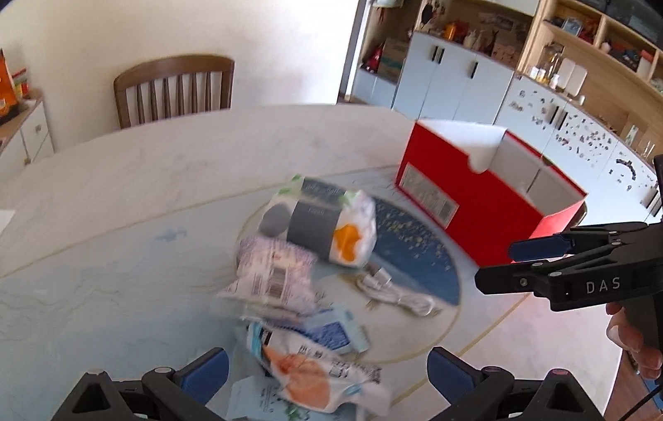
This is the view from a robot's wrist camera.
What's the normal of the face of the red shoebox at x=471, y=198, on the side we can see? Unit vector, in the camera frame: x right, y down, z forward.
[-0.83, 0.20, -0.52]
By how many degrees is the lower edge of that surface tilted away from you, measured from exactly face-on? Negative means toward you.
9
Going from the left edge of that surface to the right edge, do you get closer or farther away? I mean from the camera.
Closer
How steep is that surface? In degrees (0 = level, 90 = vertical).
90°
